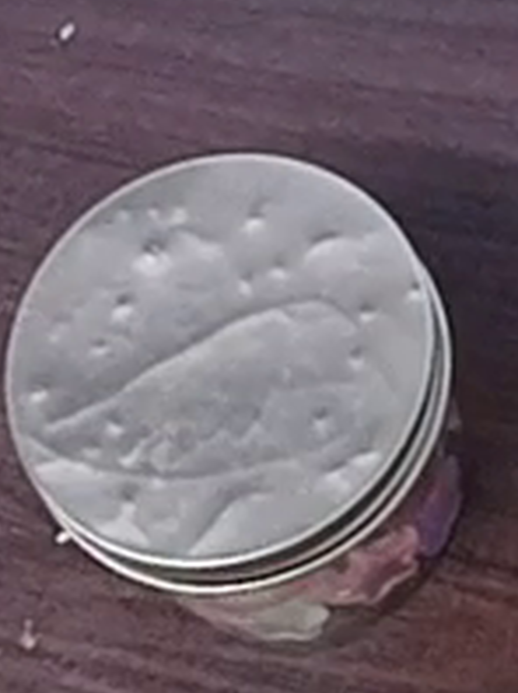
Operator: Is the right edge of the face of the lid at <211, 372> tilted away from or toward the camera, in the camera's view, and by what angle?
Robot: 18° toward.
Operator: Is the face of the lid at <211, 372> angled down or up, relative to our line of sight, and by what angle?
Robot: 24° up.
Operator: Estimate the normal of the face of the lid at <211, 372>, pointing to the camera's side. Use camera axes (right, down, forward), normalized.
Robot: (-0.25, -0.42, -0.87)
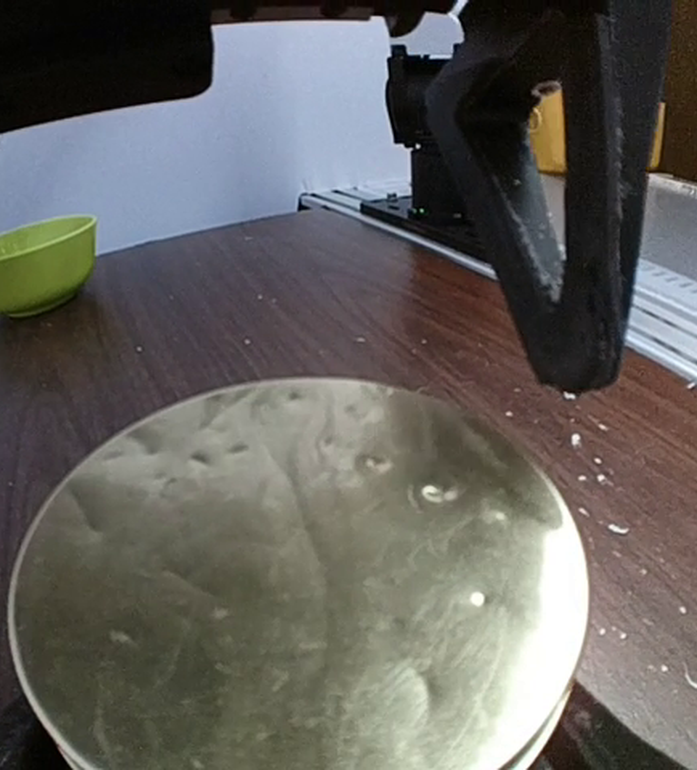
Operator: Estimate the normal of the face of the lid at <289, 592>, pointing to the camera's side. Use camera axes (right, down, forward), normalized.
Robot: (0.00, -0.83, -0.56)
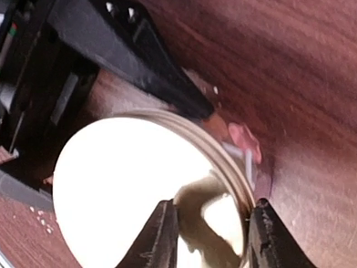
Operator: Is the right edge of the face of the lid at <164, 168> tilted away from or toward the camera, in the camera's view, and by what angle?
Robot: 27° toward.
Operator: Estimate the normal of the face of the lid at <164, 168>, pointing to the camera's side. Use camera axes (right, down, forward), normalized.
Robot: (-0.40, 0.18, -0.90)
